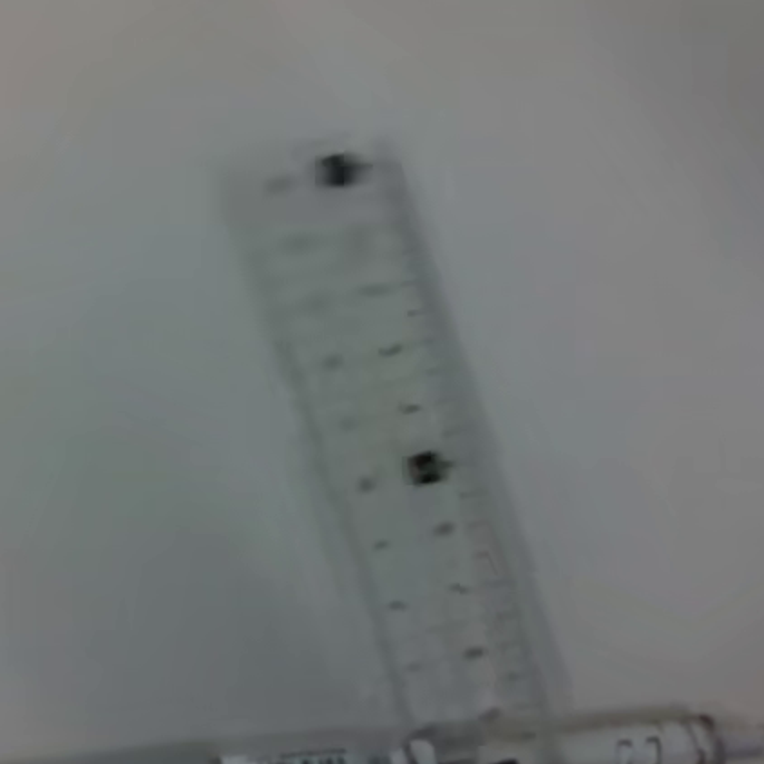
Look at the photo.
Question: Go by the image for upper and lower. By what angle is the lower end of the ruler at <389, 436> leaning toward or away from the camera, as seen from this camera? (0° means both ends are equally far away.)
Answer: 7° away from the camera

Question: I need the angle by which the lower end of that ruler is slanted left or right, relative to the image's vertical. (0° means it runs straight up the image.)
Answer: 18° right

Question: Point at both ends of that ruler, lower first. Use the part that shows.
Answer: <488, 741> and <296, 140>

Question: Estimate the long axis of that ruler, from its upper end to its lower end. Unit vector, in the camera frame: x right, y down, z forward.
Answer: [0.30, 0.95, 0.06]

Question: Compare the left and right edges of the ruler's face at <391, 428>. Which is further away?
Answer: the right edge

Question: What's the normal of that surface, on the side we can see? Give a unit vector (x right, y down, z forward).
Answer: [0.29, -0.03, -0.96]

